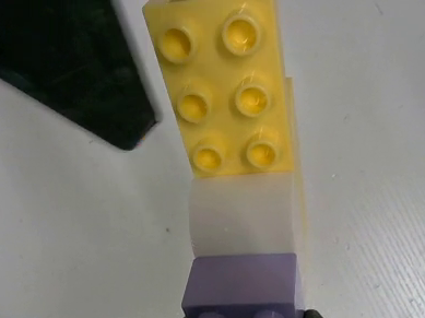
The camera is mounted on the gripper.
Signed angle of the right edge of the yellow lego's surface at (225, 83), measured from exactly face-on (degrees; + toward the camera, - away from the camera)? 7
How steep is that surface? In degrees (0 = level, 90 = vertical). 42°.
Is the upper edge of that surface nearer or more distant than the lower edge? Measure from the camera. Nearer.
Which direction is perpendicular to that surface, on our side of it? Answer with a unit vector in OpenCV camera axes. x=-0.15, y=0.45, z=-0.88
